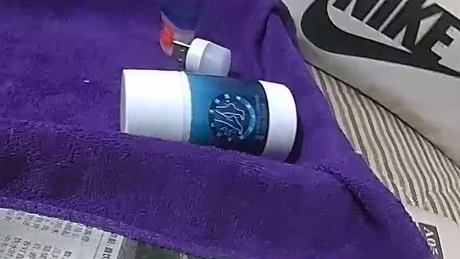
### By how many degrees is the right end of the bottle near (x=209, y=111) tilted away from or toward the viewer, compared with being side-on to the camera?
Away from the viewer by 16°.

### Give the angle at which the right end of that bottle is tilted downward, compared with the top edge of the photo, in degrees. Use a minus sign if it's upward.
9

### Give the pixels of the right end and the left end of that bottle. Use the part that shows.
(x=297, y=127) and (x=120, y=99)

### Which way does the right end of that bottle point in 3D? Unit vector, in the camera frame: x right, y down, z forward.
[0.94, 0.12, 0.32]

